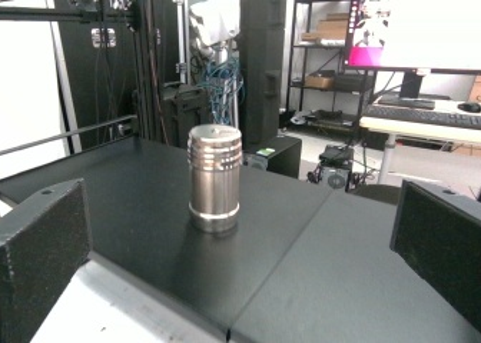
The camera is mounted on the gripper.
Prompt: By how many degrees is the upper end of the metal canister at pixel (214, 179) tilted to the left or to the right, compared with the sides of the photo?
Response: Right by 1°

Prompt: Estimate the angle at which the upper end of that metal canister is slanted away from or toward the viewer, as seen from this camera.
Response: Toward by 26°

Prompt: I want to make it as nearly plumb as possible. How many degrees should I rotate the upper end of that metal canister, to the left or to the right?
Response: Turn it left by 2°

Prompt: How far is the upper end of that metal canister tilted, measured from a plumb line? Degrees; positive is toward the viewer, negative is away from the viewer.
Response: -2

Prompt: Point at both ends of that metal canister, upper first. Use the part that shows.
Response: (215, 124) and (213, 233)

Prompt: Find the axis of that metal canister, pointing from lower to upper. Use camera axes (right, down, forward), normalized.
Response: [0.05, -0.92, -0.40]

